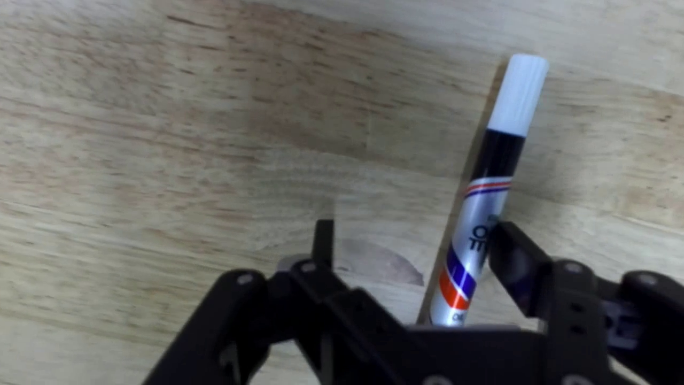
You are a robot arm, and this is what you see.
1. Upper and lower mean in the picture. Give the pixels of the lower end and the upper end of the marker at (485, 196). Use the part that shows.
(443, 328) and (531, 55)
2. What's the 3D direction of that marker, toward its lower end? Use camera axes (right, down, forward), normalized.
x=-0.22, y=0.95, z=0.23
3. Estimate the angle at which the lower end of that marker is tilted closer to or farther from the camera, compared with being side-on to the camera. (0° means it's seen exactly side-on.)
9 degrees farther
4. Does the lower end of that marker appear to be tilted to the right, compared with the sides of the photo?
no
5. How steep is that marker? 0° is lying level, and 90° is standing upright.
1 degree
